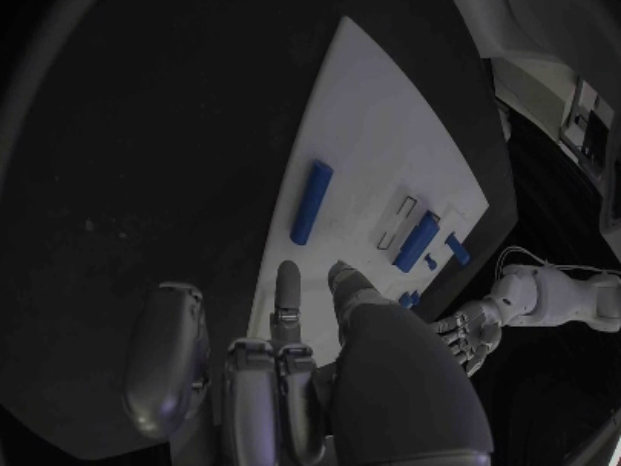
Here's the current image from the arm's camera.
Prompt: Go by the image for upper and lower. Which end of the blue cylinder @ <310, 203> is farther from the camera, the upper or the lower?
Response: Lower.

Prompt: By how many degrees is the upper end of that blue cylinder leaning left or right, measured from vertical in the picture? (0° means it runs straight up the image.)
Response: 19 degrees right.

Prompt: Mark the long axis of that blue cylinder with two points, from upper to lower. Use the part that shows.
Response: <325, 163> and <296, 243>

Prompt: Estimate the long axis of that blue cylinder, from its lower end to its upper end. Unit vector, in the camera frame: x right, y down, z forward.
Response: (0.36, -0.81, -0.47)

